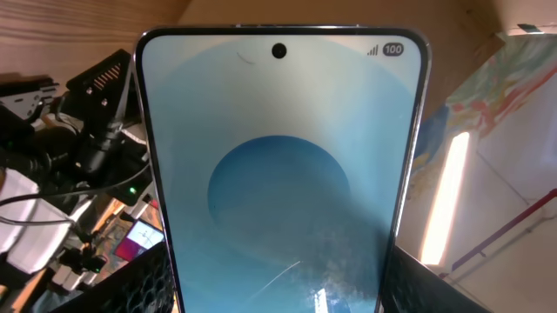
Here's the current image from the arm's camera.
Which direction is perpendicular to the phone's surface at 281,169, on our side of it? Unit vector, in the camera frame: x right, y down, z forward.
x=-0.02, y=0.35, z=-0.94
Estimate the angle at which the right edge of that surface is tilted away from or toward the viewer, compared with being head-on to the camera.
0 degrees.
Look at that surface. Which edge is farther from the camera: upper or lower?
Lower.
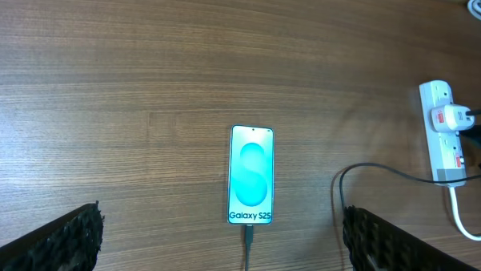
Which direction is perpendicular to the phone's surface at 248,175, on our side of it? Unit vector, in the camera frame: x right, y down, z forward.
x=0.27, y=-0.16, z=-0.95
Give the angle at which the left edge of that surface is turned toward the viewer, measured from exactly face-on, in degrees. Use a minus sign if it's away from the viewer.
17
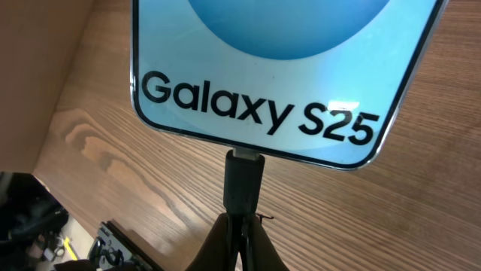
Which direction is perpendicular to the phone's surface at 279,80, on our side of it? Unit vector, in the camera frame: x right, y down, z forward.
x=-0.14, y=0.32, z=-0.94
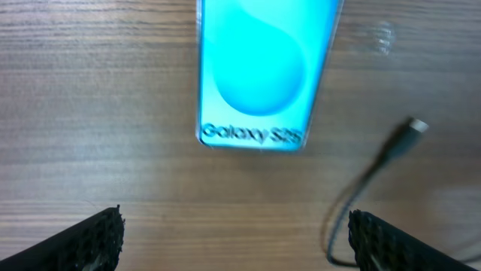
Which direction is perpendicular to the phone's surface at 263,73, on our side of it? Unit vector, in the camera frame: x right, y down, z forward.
x=0.07, y=0.46, z=-0.89
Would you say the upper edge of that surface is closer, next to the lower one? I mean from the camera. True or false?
True.
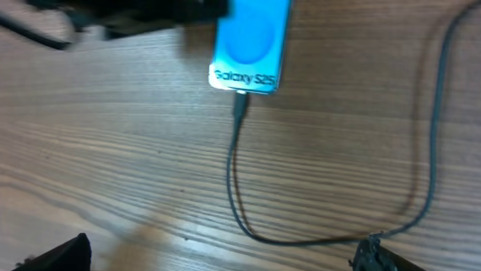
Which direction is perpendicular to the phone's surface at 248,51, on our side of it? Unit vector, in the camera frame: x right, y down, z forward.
x=-0.33, y=0.08, z=-0.94
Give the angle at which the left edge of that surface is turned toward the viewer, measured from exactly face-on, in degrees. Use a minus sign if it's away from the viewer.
-18
